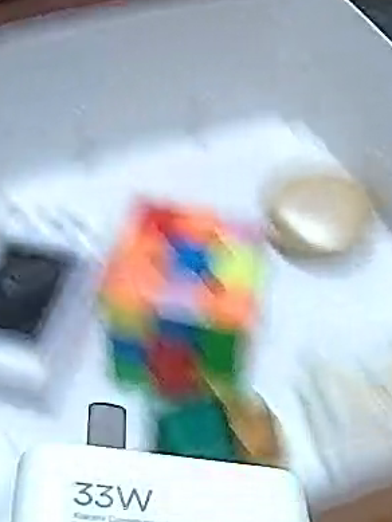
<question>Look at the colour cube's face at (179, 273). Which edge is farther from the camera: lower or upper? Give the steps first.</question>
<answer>Normal (right, down, forward): x=0.04, y=-0.66, z=-0.75
Result: the upper edge</answer>
